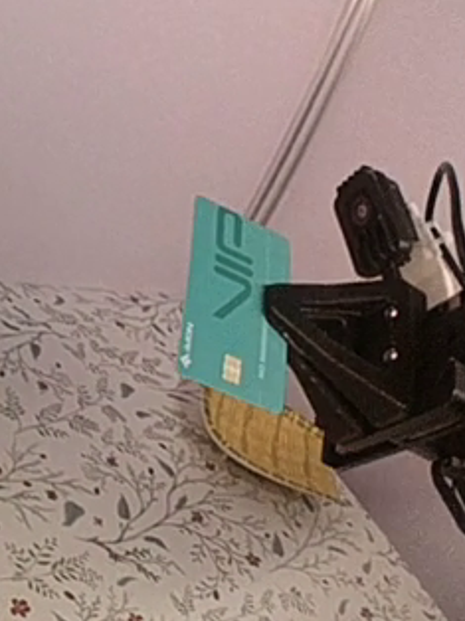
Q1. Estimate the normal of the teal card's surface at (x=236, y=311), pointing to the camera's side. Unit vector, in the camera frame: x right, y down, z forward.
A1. [0.58, -0.38, -0.72]

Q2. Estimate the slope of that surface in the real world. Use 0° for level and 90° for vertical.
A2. 32°

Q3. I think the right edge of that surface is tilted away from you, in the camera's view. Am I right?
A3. Yes

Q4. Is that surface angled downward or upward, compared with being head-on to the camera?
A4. Upward

